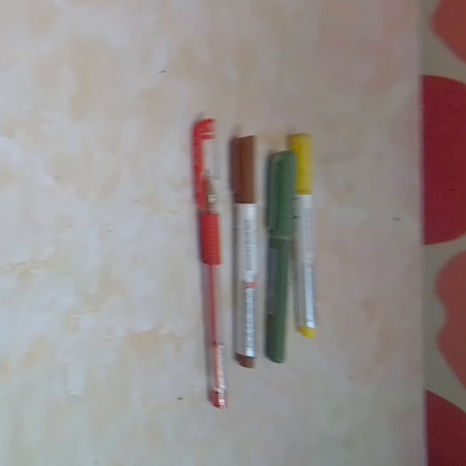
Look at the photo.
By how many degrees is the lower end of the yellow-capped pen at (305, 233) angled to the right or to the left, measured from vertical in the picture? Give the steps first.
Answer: Ends: lower (305, 337); upper (304, 134)
Result: 0°
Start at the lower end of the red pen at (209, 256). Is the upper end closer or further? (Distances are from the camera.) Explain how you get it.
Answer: Ends: upper (201, 119); lower (219, 408)
Axis, lower to upper (right, down, forward): x=-0.01, y=-0.98, z=-0.22
Result: closer
